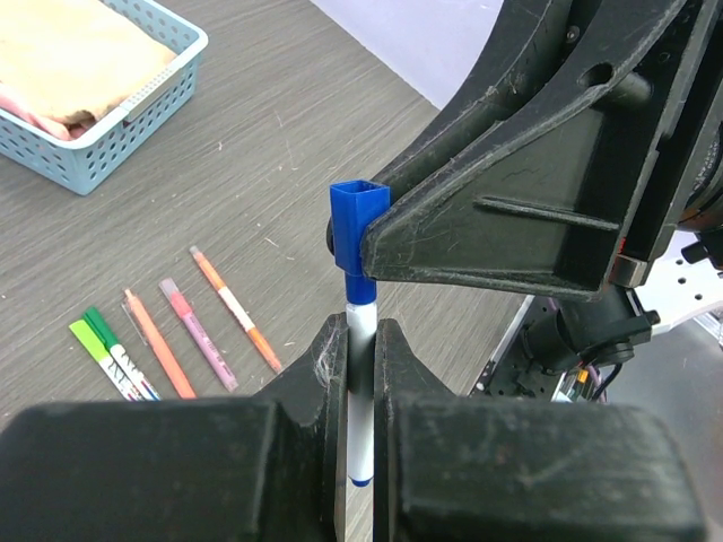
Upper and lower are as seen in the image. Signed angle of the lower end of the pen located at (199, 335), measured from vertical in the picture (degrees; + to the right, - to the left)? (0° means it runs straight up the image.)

33

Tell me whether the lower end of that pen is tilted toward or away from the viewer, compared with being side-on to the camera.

Toward

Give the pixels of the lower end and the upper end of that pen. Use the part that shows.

(234, 389) and (163, 279)

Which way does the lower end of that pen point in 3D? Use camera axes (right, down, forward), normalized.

[0.59, 0.79, -0.17]

